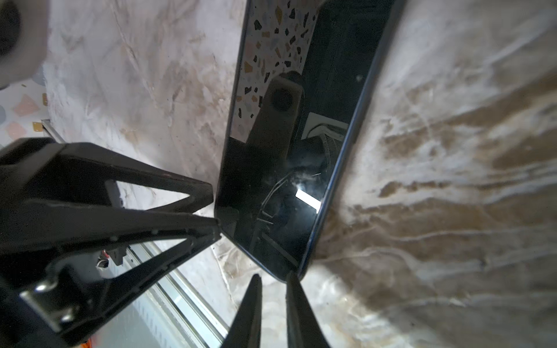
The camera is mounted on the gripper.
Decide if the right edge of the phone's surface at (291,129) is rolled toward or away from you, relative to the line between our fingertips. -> Toward.
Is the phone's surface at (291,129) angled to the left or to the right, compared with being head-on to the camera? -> Left.
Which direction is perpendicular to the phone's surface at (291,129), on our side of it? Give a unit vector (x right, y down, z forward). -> (-0.53, 0.14, -0.83)
